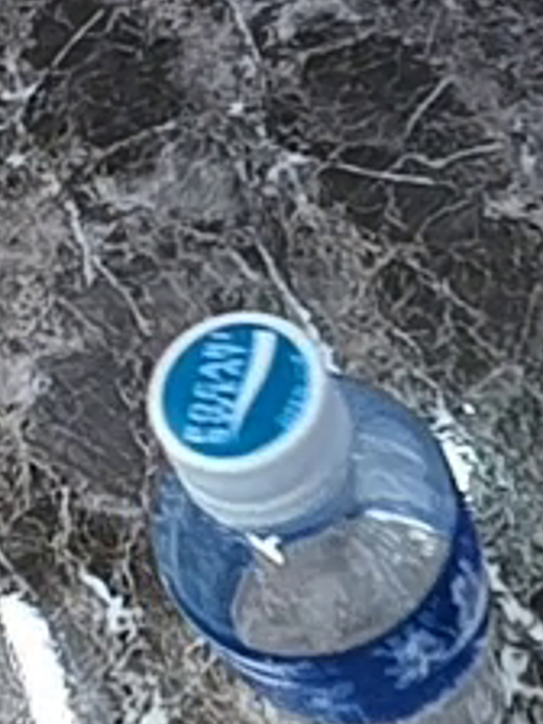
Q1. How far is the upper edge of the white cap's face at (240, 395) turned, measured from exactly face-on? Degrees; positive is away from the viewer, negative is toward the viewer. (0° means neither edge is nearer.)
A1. 28

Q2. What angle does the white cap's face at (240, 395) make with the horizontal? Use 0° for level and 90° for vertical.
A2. 1 degree

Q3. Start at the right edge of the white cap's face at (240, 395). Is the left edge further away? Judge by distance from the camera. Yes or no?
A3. yes

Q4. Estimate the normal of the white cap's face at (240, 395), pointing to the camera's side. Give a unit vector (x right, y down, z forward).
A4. (-0.17, -0.49, -0.86)

